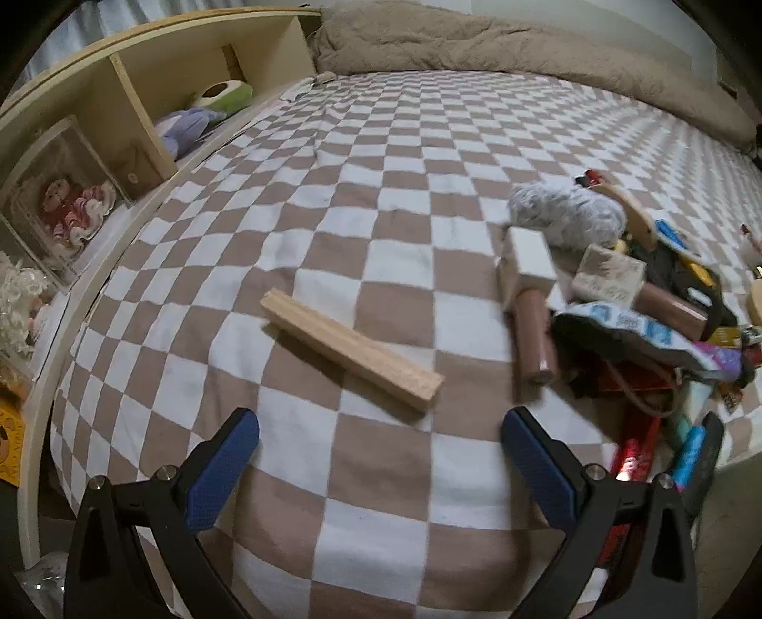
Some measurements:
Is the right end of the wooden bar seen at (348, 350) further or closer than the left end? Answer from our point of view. closer
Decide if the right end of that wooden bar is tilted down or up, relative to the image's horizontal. down
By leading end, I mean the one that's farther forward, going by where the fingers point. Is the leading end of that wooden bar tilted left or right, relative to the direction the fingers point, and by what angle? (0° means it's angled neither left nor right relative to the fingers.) 59 deg left
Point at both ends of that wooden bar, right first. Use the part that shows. (437, 399) and (261, 298)
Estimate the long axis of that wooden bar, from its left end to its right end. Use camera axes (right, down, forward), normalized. (0.82, 0.39, -0.41)
